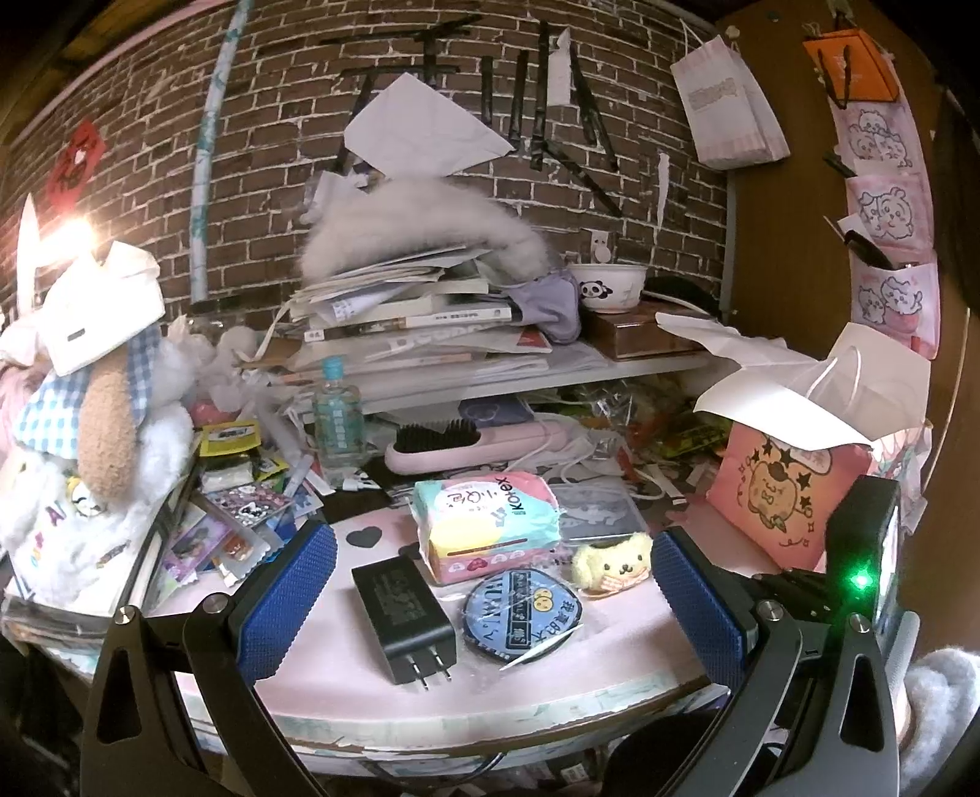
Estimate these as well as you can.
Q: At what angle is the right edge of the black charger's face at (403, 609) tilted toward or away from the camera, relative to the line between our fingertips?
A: Away by 3°
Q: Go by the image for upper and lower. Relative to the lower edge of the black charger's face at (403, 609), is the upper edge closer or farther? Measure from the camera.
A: Farther
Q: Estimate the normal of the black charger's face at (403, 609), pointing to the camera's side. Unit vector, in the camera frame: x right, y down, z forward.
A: (0.06, -0.93, -0.36)
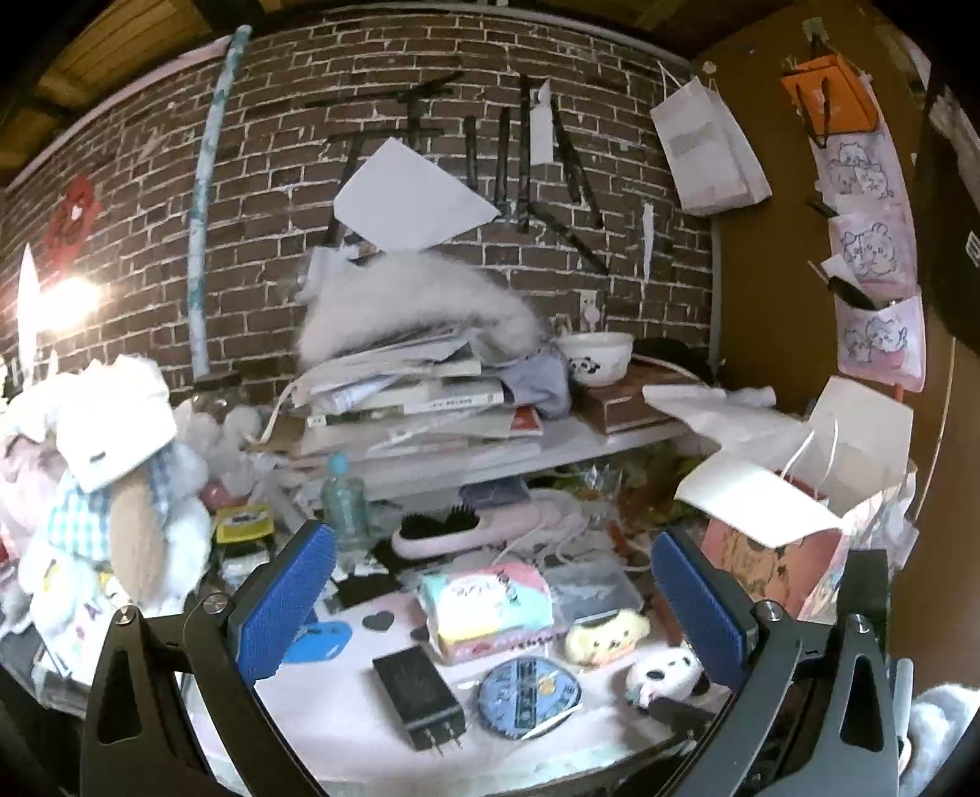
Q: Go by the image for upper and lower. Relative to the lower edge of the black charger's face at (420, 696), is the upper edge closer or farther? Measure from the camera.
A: Farther
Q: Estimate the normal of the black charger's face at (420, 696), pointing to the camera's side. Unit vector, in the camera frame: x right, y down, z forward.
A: (0.01, -0.96, -0.26)
